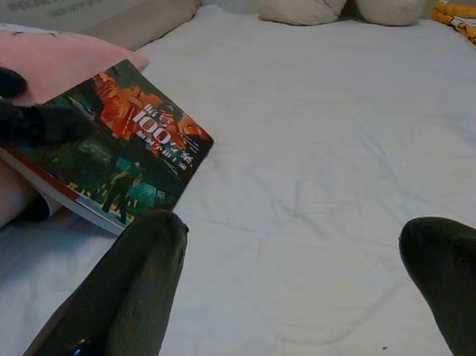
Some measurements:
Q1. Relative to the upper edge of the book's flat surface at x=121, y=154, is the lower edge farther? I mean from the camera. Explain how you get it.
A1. Normal (right, down, forward): (0.63, -0.54, -0.56)
Result: no

